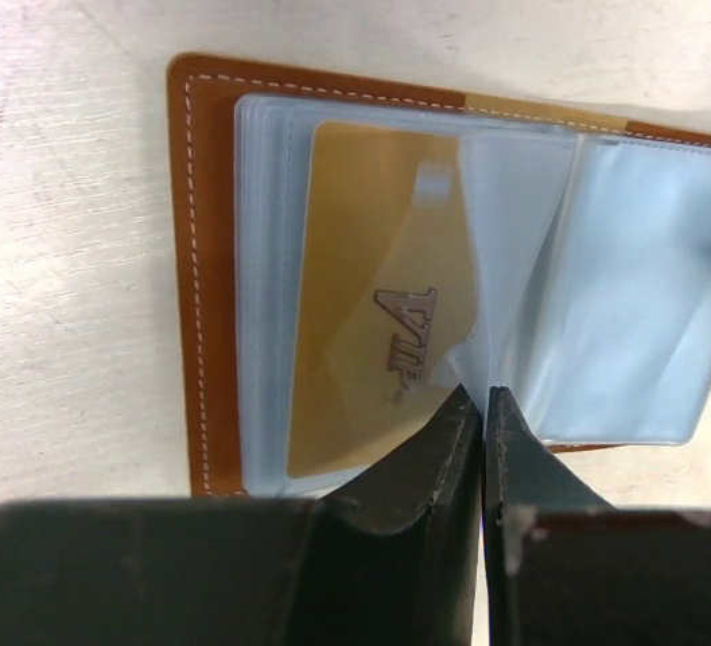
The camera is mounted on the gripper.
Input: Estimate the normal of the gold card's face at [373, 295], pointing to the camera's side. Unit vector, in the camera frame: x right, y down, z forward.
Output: x=0.13, y=0.42, z=-0.90
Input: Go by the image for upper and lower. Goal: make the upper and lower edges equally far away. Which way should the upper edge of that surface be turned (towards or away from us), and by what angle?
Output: turn it away from us by 23°
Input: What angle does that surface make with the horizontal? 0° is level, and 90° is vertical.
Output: 6°
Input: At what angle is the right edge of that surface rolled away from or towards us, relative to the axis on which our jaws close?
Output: away by 21°
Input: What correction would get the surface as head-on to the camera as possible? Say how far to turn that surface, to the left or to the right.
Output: turn it left by 10°
